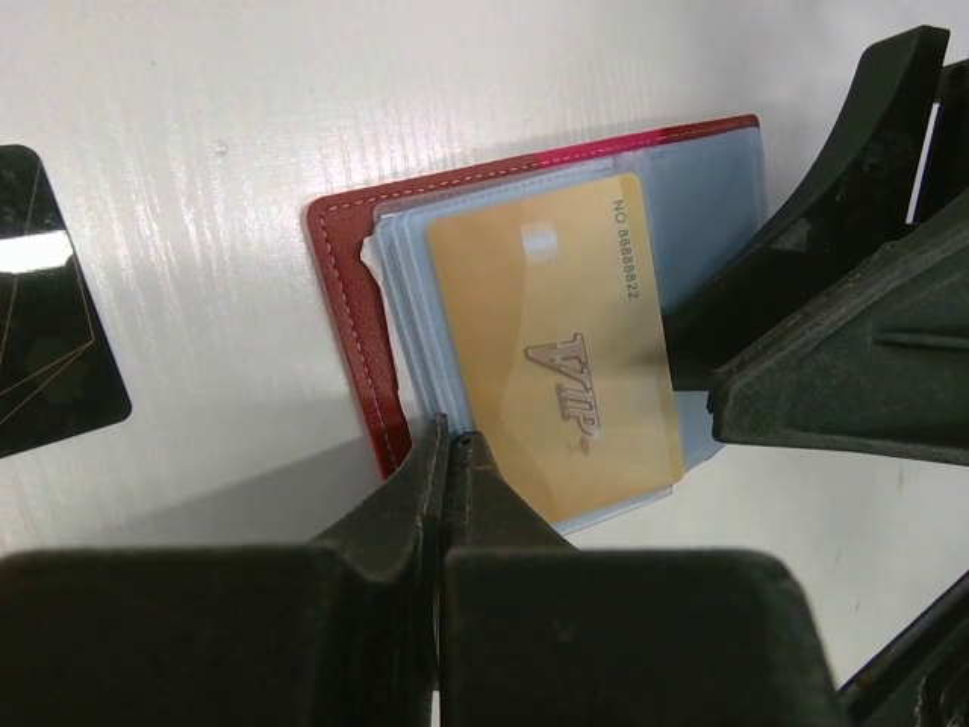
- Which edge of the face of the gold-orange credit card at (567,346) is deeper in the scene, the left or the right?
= Right.
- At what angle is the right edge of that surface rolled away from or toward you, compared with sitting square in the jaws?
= Away by 14°.
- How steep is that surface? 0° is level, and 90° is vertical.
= 19°.
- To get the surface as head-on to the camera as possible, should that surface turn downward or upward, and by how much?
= Turn it up by 8°.
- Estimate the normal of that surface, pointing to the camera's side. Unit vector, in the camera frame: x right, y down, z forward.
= [0.22, 0.16, -0.96]
